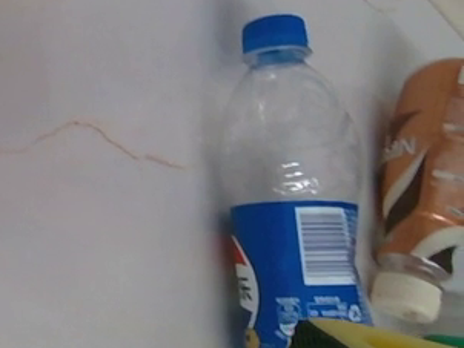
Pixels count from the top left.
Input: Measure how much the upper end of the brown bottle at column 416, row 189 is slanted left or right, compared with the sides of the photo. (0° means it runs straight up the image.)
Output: right by 3 degrees
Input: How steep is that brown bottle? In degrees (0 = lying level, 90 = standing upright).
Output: 4 degrees
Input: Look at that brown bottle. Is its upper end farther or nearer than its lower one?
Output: farther
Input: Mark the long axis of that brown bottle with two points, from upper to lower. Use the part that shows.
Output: column 423, row 60 and column 409, row 320
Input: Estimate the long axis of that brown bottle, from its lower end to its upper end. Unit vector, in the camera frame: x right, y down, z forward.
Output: (0.14, -0.94, 0.31)
